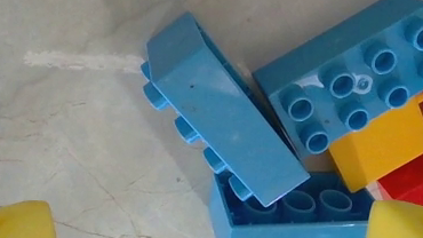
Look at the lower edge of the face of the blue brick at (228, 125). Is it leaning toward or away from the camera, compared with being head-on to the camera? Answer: Away.
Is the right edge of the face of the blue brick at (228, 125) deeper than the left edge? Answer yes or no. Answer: Yes.
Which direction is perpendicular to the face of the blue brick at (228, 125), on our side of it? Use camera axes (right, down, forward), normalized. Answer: (0.20, 0.50, -0.84)
